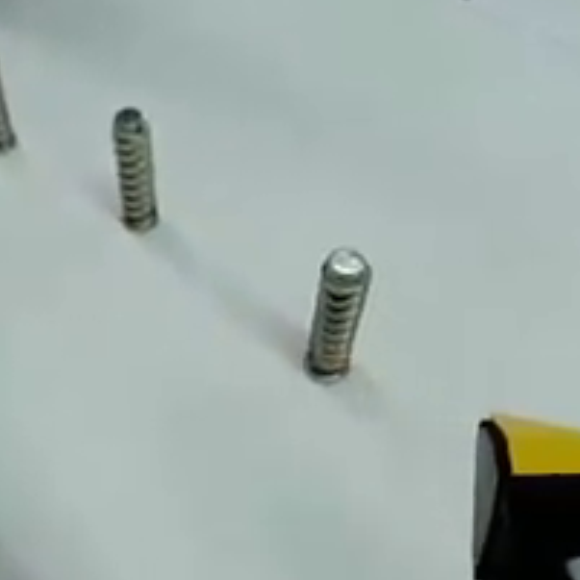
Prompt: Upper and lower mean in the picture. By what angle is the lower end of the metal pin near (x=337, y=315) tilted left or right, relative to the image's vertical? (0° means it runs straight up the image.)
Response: 13 degrees left

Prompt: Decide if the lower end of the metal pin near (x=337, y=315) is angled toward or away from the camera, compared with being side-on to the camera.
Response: Away

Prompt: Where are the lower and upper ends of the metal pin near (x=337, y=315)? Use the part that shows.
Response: (x=322, y=380) and (x=351, y=249)

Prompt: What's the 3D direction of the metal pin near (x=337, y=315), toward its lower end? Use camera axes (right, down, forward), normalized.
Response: [-0.08, 0.66, 0.75]

